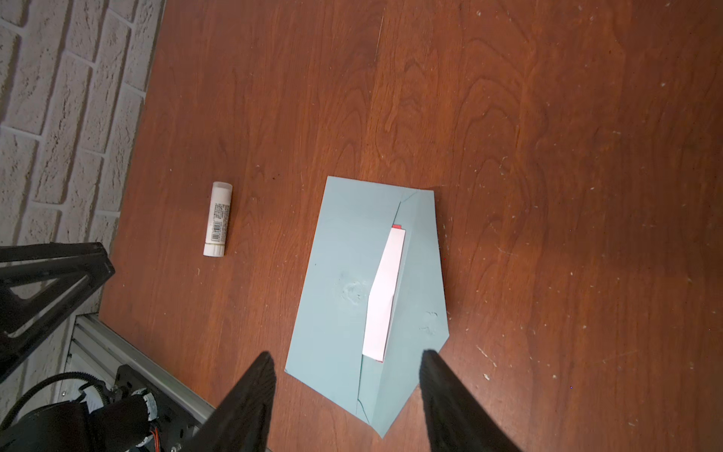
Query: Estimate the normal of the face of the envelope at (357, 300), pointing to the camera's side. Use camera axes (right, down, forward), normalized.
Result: [-0.39, -0.11, -0.91]
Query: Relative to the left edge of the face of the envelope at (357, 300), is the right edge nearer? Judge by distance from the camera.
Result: yes
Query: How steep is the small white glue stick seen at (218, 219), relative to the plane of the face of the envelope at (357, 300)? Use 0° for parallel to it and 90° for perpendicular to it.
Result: 1°
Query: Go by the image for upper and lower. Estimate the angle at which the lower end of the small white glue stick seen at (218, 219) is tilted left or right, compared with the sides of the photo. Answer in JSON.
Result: {"direction": "left", "degrees": 9}
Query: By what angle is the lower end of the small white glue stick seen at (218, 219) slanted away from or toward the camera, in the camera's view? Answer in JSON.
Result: {"direction": "toward", "degrees": 3}
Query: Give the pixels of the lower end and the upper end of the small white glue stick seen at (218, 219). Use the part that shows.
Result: (212, 256) and (224, 182)
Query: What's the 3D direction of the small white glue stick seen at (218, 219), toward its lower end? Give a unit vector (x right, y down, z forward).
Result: [-0.10, 0.99, -0.09]
